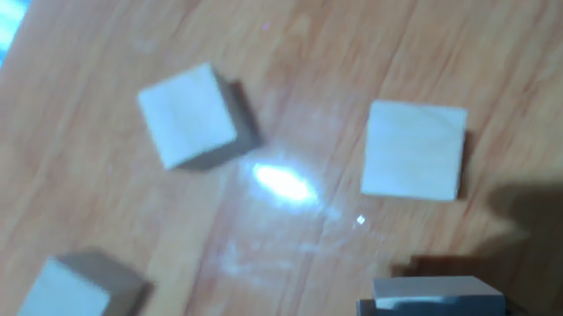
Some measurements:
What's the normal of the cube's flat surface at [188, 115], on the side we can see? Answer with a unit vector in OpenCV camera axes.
(-0.17, -0.07, -0.98)
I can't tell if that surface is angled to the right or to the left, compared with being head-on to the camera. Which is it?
left
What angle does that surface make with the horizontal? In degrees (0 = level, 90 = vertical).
1 degree
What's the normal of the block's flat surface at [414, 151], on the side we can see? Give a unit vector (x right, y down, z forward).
(-0.18, -0.04, -0.98)
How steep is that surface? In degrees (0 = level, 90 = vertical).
1 degree
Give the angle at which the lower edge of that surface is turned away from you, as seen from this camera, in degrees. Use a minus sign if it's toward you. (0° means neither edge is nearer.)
-3
